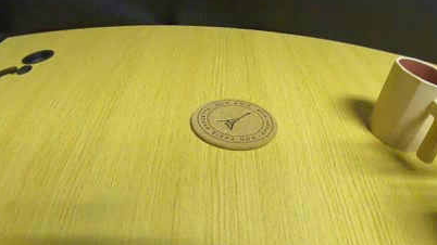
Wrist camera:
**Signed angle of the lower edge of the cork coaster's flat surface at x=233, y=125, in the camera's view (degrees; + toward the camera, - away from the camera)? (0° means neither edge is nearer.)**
53

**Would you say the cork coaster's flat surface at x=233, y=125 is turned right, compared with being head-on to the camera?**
Yep

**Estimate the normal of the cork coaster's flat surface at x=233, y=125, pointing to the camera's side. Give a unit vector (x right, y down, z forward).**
[0.11, -0.80, -0.59]

